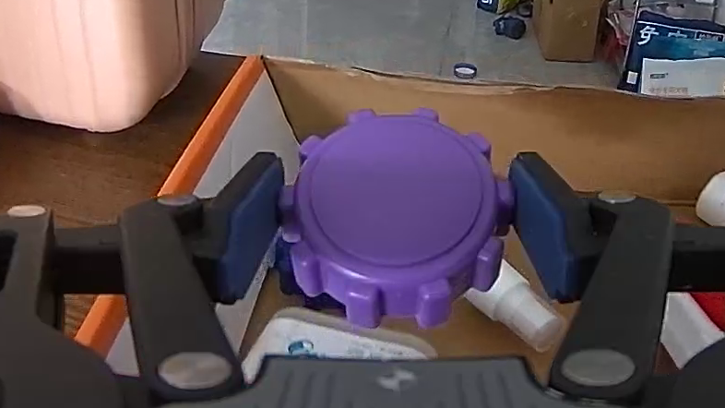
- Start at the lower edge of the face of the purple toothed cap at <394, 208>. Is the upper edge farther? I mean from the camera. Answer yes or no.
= Yes
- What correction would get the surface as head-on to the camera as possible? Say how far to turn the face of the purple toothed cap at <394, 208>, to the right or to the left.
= Turn it right by 3°
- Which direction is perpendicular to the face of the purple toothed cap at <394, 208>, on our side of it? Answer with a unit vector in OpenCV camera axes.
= x=-0.07, y=-0.57, z=-0.82
